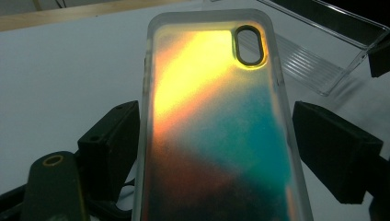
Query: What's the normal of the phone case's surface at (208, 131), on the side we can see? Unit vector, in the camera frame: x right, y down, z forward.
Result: x=-0.02, y=-0.35, z=-0.94
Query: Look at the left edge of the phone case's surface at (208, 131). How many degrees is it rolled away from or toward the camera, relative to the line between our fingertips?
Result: 1° away
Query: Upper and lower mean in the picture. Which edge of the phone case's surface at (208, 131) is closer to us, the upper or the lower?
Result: lower
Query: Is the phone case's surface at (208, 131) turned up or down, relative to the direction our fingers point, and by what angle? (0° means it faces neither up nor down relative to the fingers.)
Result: 38° up
